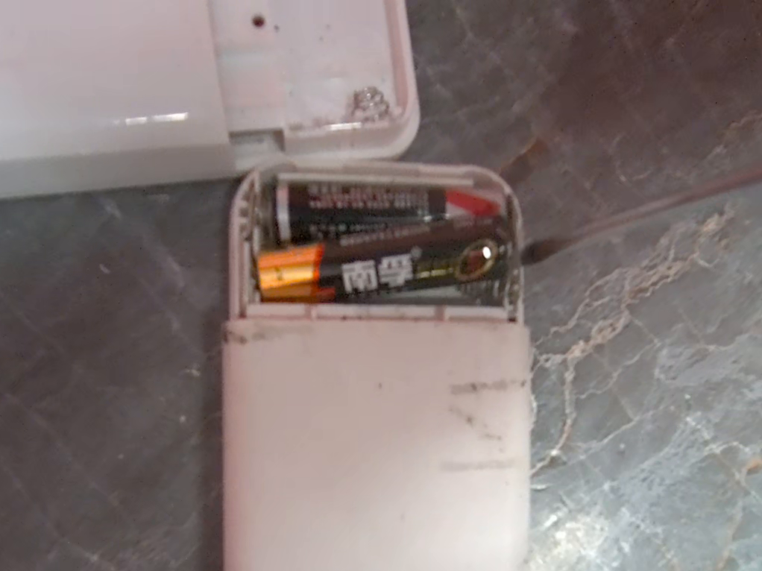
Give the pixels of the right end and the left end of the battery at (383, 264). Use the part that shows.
(512, 244) and (258, 283)
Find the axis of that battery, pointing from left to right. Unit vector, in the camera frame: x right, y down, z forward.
x=0.98, y=-0.14, z=0.11
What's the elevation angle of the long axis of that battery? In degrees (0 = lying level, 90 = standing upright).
5 deg
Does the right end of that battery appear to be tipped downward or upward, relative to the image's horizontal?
upward
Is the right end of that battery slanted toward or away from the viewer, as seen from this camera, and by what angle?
away from the viewer by 7 deg
